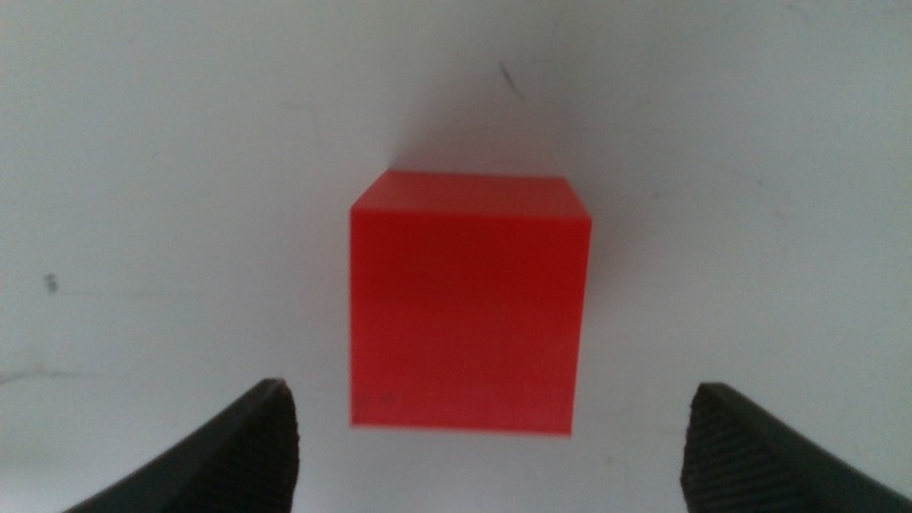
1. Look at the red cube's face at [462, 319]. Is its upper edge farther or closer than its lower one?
Closer
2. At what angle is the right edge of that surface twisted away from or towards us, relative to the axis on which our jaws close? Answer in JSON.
{"direction": "towards", "degrees": 2}
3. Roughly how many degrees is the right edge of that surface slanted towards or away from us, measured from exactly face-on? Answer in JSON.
{"direction": "towards", "degrees": 2}
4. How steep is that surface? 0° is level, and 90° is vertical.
2 deg
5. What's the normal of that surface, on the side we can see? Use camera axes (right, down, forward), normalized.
[-0.04, 0.26, -0.97]
